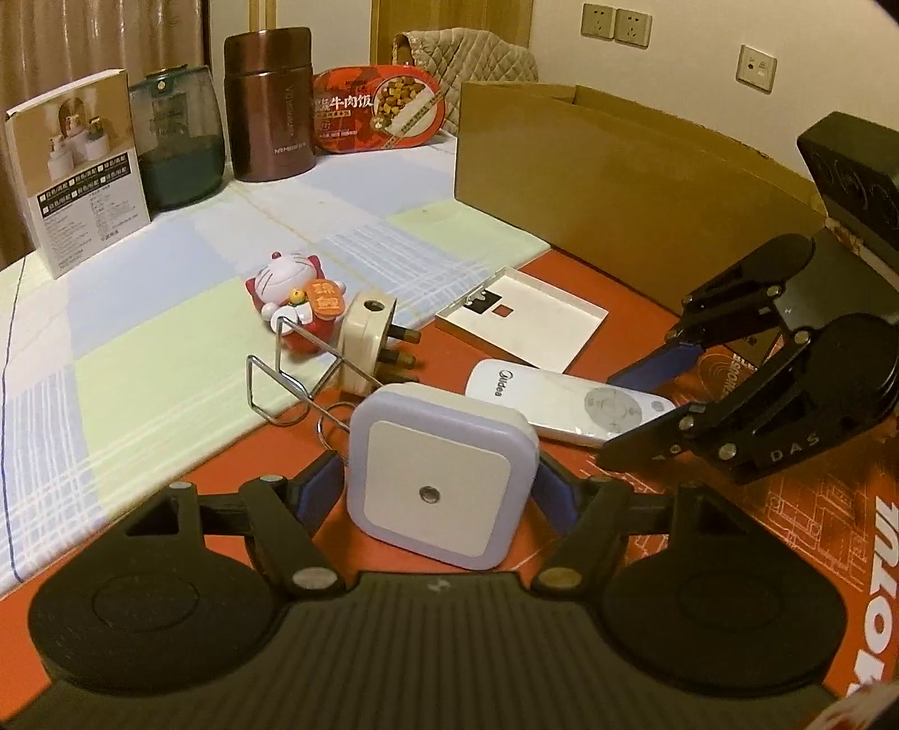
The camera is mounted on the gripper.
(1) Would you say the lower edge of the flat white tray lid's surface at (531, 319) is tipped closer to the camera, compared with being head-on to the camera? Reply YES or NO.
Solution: YES
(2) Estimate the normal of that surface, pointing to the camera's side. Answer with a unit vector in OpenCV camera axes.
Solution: x=0.08, y=-0.72, z=-0.69
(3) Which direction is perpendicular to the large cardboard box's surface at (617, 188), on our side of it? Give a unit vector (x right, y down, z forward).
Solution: x=-0.72, y=0.47, z=-0.50
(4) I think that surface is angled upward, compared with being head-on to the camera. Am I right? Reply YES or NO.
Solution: NO
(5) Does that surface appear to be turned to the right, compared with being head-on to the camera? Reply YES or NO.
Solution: NO
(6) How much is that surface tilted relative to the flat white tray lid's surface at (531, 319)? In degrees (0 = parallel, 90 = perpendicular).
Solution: 87°.
